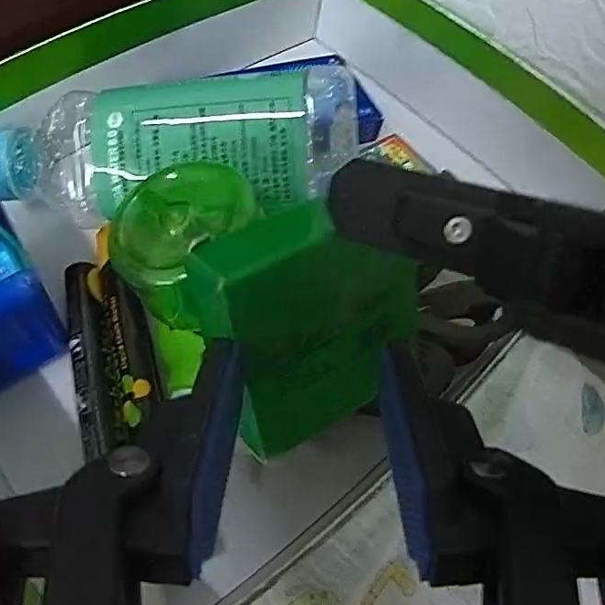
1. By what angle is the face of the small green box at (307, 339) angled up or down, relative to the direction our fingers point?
down by 1 degree
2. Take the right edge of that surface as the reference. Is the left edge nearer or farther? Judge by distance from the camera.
nearer
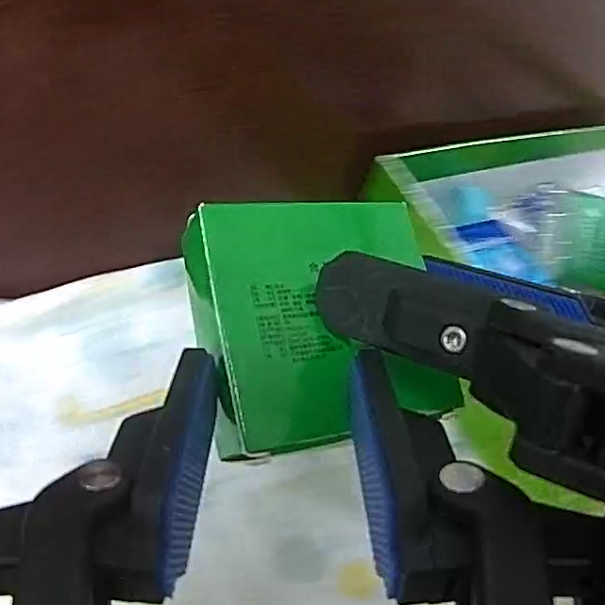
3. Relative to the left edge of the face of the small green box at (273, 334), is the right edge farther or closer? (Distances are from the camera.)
farther
